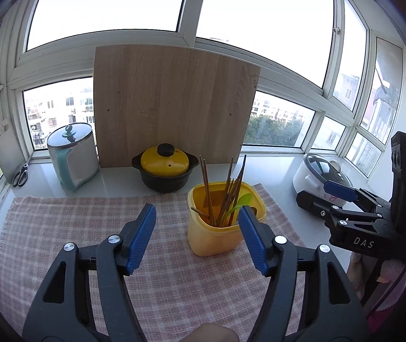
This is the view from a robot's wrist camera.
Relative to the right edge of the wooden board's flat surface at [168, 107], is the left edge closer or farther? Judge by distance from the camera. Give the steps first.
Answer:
Normal (right, down, forward): [0.33, 0.56, -0.76]
Result: Closer
